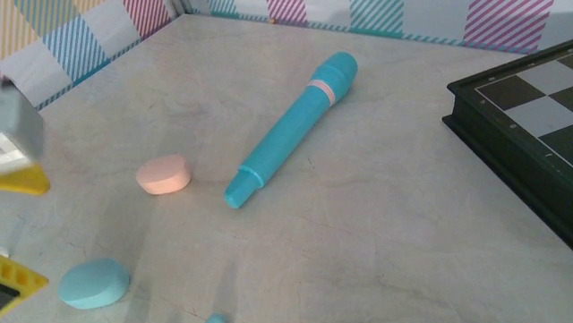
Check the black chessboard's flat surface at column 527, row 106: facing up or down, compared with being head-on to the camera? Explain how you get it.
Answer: Normal (right, down, forward): [-0.22, -0.71, -0.67]
Result: up
